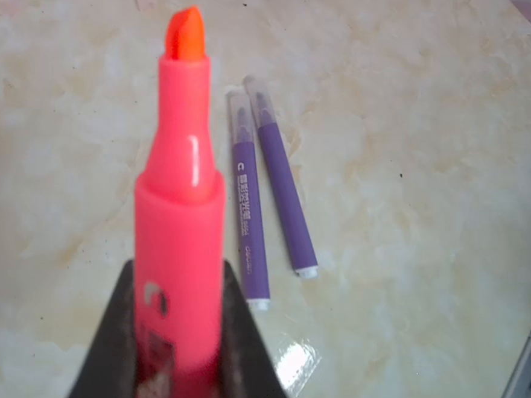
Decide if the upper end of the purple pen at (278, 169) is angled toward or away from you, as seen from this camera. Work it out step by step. Ends: upper (253, 74); lower (308, 278)
Axis, lower to upper (right, down, forward): (-0.23, -0.96, 0.13)
Result: Away from me.
